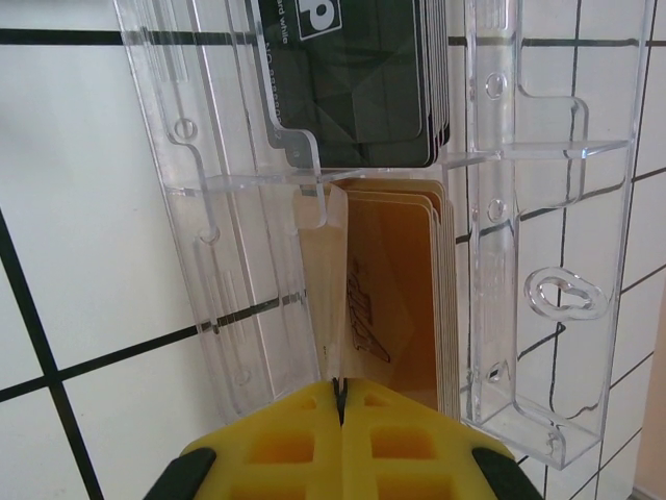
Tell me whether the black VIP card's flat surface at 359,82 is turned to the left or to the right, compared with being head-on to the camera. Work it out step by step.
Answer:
Normal (right, down, forward): (-0.62, 0.32, -0.72)
Result: to the left
